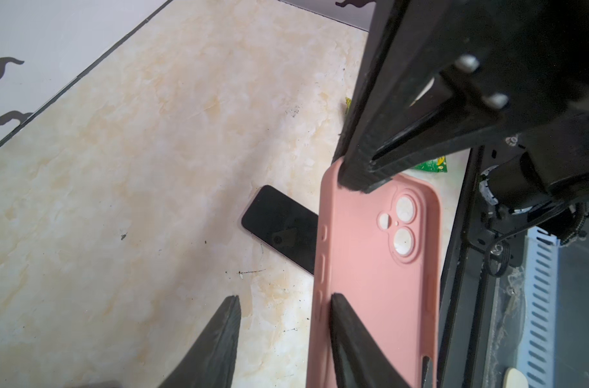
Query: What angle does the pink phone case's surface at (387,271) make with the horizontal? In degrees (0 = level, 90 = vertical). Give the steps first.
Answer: Normal (right, down, forward): x=0.36, y=-0.12, z=-0.92
Up: x=0.04, y=-0.37, z=-0.93
Result: 23°.
